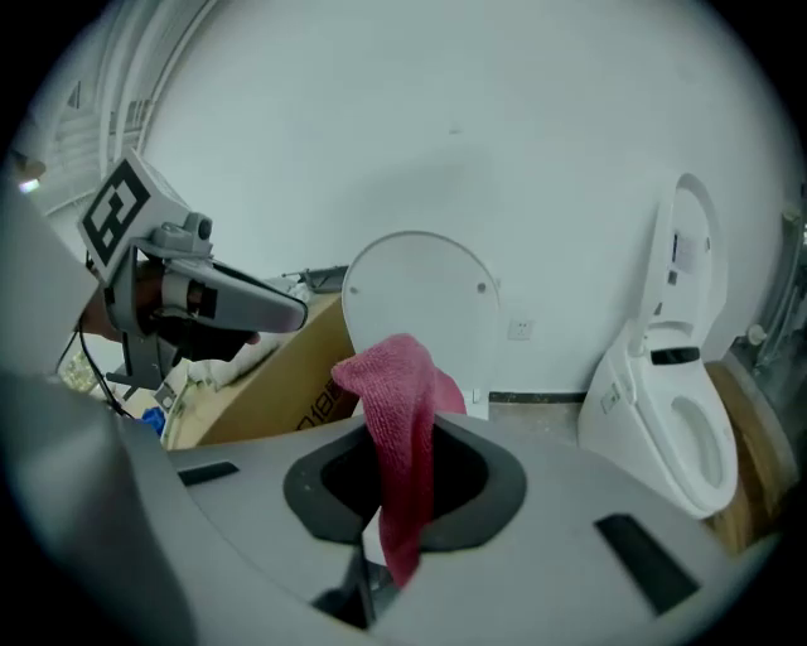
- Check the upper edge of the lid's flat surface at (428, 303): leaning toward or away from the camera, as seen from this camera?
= Toward
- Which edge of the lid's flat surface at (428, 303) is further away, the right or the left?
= Left
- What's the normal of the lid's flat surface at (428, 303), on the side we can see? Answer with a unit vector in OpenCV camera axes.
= (-0.30, 0.49, -0.82)
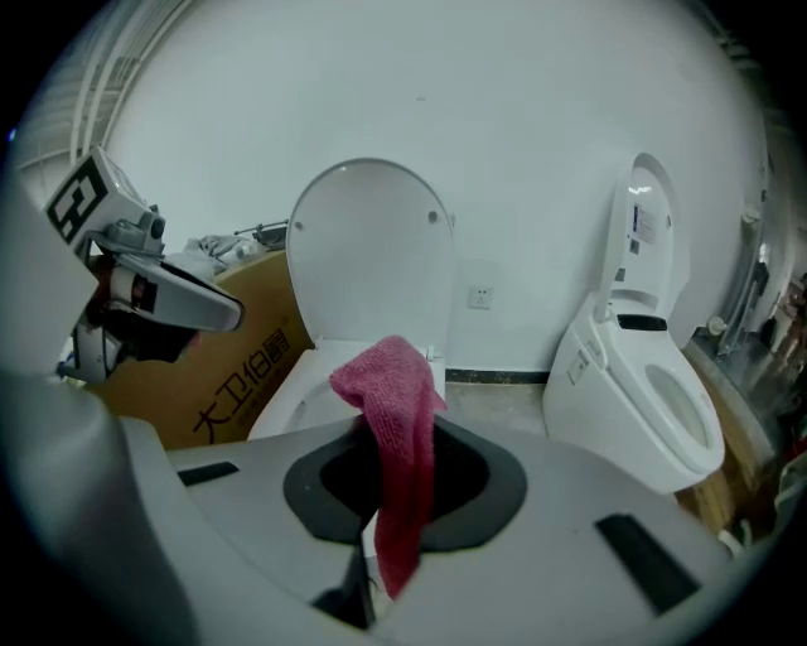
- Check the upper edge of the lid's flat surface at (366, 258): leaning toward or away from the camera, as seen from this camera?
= Toward
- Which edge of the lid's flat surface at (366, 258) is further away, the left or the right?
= Left
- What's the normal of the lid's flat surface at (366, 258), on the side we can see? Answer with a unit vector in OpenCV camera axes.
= (-0.16, 0.49, -0.86)
